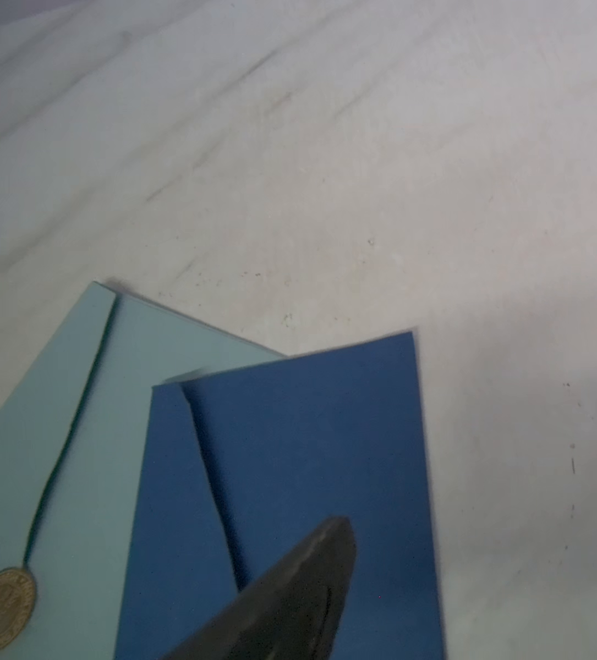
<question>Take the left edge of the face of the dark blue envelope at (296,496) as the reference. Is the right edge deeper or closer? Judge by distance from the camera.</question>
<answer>Closer</answer>
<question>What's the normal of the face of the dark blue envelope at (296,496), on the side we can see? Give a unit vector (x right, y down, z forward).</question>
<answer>(-0.53, -0.35, -0.78)</answer>
